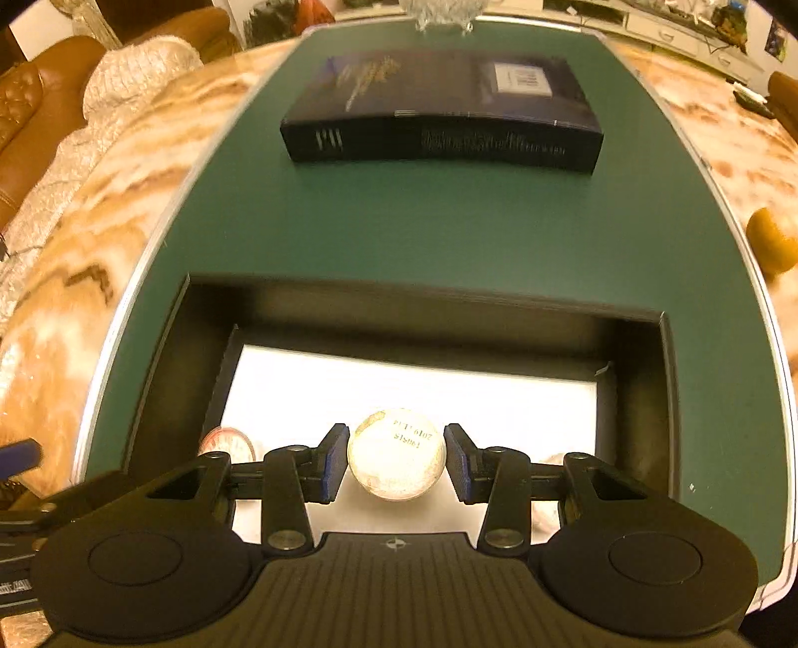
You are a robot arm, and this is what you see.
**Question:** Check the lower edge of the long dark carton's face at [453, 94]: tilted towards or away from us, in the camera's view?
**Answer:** Towards

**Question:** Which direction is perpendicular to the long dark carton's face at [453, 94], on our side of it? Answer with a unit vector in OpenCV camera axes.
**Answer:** x=-0.11, y=-0.45, z=-0.89

